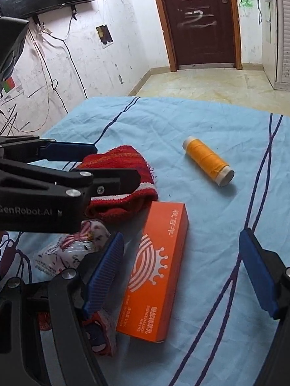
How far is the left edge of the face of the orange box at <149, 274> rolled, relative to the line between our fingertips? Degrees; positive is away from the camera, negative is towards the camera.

9

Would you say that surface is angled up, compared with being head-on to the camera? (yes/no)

Yes

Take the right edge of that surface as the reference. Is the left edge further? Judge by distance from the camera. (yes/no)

Yes

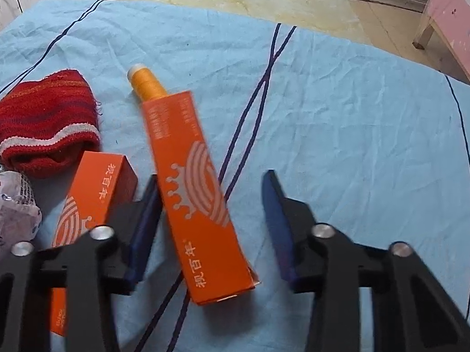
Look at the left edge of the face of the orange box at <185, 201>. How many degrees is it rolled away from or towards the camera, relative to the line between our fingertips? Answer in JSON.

{"direction": "away", "degrees": 1}

